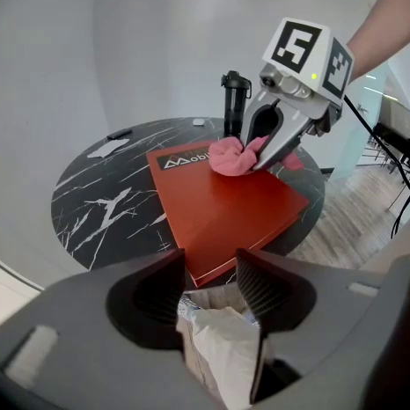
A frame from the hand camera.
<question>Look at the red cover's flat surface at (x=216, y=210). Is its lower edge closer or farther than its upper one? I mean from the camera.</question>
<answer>closer</answer>
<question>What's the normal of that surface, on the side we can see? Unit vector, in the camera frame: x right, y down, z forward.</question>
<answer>[-0.01, -0.66, -0.75]</answer>
